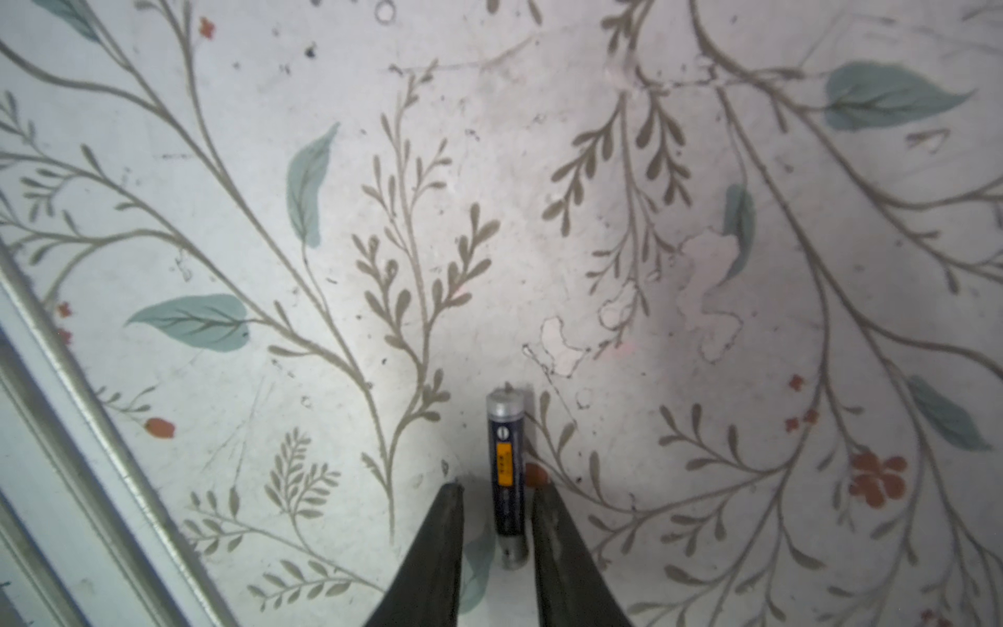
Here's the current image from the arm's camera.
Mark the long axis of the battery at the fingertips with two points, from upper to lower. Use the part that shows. 504,389 and 511,569
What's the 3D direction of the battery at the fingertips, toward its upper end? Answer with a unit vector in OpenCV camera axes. [-0.04, -0.98, -0.19]
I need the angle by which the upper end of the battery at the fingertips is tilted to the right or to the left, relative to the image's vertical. 2 deg left.
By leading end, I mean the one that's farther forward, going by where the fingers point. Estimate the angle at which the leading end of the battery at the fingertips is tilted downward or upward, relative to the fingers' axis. 73 deg up.
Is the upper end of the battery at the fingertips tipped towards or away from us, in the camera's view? Towards.
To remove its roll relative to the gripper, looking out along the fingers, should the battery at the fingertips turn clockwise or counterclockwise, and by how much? Turn it 3 deg CW.
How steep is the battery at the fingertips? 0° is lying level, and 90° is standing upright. 2 deg.
